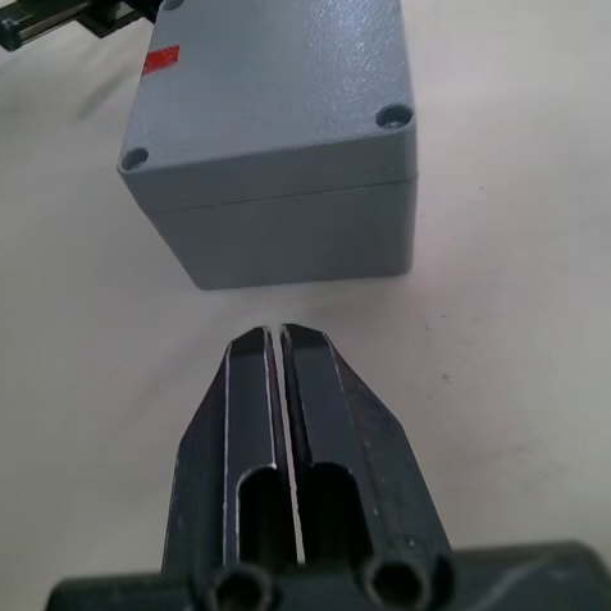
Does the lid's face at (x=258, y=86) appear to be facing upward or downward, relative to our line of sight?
Upward.
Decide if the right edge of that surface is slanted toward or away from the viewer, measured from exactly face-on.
Toward the viewer.
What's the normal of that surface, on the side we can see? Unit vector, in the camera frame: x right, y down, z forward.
x=-0.20, y=-0.49, z=-0.85
